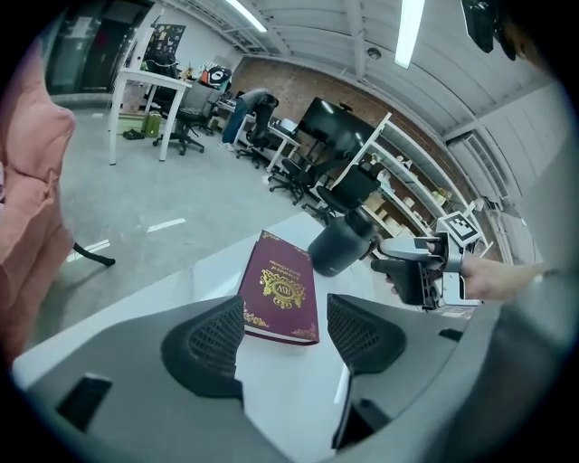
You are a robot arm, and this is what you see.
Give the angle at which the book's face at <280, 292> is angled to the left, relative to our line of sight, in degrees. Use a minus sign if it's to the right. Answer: -32
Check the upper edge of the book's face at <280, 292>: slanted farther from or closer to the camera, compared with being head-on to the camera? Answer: farther
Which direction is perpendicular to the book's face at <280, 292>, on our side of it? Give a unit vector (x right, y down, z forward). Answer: x=0.53, y=-0.68, z=-0.50
